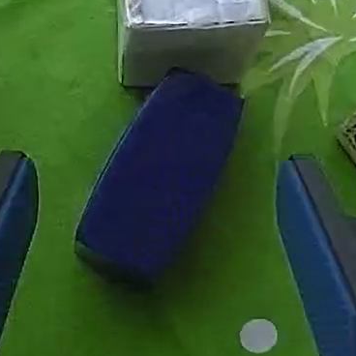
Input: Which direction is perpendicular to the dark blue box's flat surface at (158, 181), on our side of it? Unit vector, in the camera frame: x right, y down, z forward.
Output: x=0.11, y=-0.22, z=-0.97
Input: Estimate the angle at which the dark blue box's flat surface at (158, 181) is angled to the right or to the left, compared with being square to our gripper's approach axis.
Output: 5 degrees right
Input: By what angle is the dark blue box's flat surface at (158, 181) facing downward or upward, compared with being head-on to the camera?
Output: 12 degrees up
